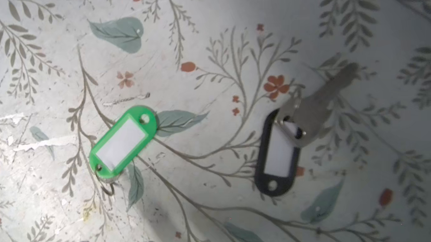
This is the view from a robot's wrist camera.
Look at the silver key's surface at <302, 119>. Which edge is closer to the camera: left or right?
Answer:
the left edge
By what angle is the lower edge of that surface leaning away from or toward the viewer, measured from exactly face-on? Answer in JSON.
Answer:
{"direction": "none", "degrees": 0}
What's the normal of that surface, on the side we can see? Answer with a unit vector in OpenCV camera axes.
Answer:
[0.31, -0.01, -0.95]
